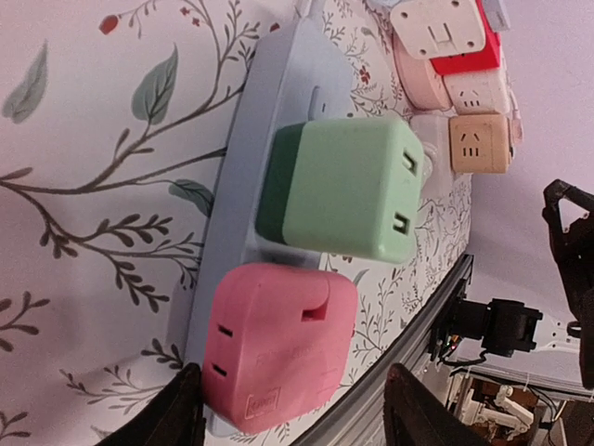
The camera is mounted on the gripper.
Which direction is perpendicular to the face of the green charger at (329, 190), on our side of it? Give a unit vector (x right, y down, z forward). (-0.57, -0.17, -0.80)
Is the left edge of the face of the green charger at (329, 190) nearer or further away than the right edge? further away
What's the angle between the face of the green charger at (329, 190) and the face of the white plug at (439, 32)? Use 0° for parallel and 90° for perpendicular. 76 deg
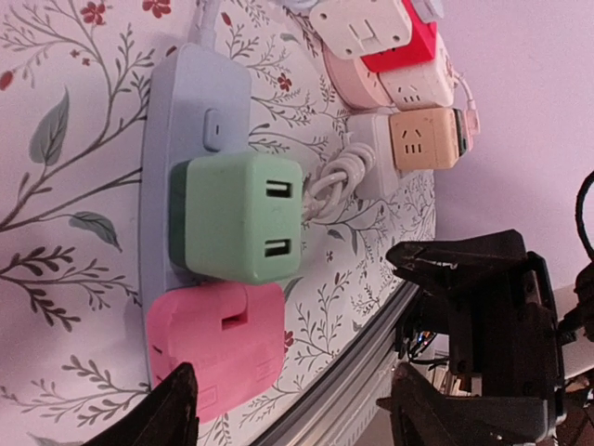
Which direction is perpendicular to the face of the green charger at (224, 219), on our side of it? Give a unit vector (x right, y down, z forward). (-0.56, 0.04, -0.83)
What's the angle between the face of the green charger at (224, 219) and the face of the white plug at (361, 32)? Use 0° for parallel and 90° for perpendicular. 65 deg
